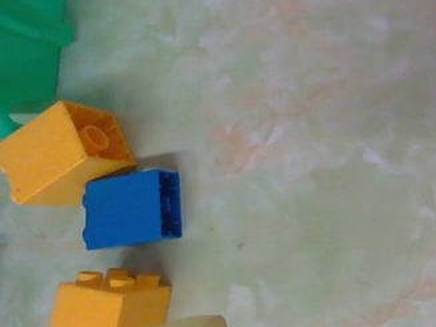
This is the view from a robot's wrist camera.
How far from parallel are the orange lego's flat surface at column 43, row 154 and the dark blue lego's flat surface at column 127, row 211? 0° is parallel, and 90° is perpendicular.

1°.

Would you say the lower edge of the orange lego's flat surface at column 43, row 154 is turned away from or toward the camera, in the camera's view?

Toward.

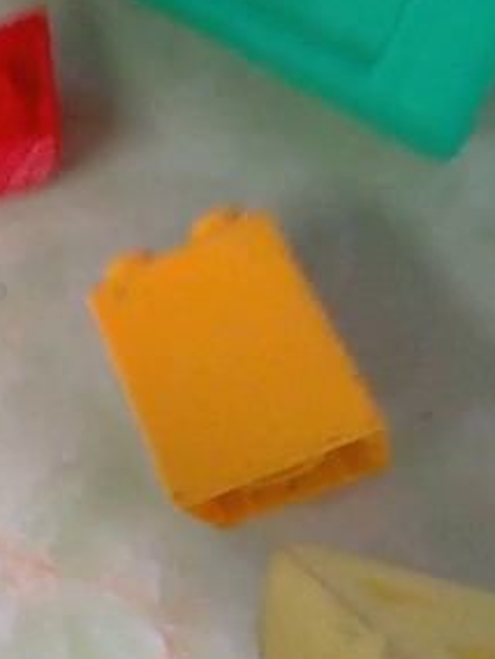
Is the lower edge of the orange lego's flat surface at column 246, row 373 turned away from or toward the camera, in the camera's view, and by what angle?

14° toward.

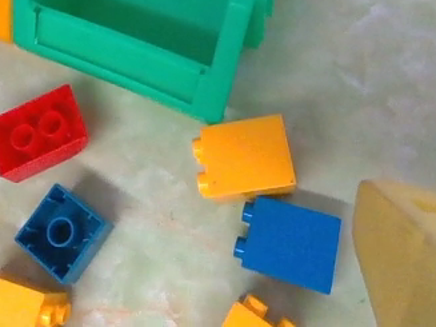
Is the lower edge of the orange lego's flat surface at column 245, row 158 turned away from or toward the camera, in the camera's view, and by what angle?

10° toward.

